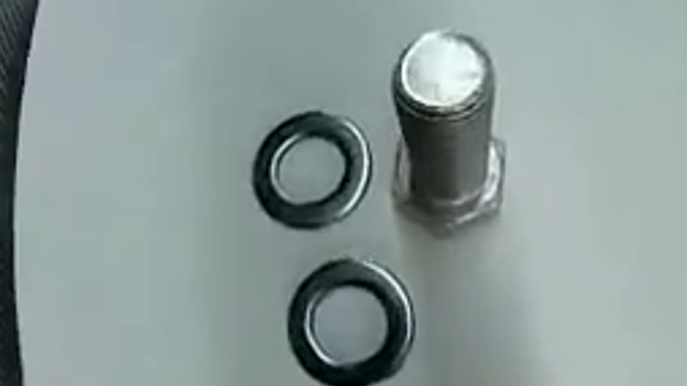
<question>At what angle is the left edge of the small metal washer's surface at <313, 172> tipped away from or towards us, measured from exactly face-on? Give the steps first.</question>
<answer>Normal (right, down, forward): x=-0.21, y=-0.30, z=-0.93
Result: 16° away</answer>
